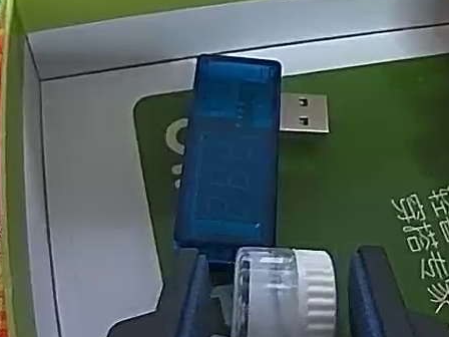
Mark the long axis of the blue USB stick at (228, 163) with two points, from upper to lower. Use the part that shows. (243, 56) and (215, 270)
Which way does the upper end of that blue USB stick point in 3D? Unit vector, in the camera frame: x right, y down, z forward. (0.12, -0.87, 0.48)
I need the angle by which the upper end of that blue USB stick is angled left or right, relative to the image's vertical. 7 degrees right
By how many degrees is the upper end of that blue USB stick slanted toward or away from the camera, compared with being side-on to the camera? 30 degrees away
